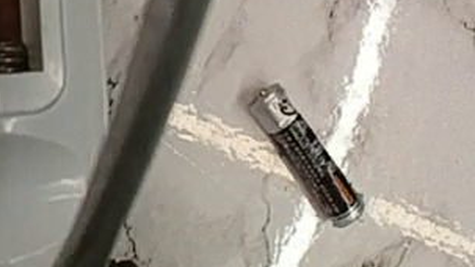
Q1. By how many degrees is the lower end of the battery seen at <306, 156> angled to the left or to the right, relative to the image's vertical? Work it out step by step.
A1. Ends: lower <350, 223>; upper <260, 90>
Result: to the right by 34 degrees

